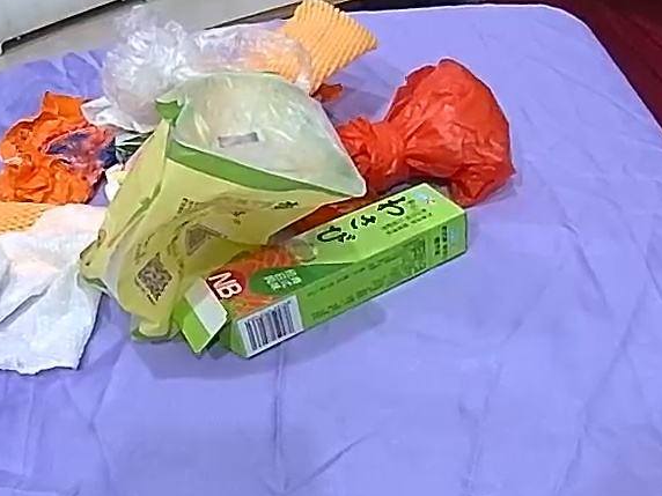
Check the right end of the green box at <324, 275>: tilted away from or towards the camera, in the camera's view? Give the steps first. Ends: right <463, 206>; left <184, 344>
Axis, left to right (right, down, forward): x=0.84, y=-0.40, z=0.36
Result: away
